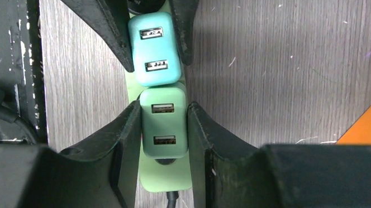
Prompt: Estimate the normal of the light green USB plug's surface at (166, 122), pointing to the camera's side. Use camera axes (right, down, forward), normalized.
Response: [0.02, 0.13, -0.99]

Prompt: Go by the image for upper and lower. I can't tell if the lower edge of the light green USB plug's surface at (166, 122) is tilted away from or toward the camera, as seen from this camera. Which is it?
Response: Away.

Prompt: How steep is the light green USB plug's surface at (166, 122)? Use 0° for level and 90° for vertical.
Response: 7 degrees.

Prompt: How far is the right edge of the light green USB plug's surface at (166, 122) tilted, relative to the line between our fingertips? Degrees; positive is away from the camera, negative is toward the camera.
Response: -3

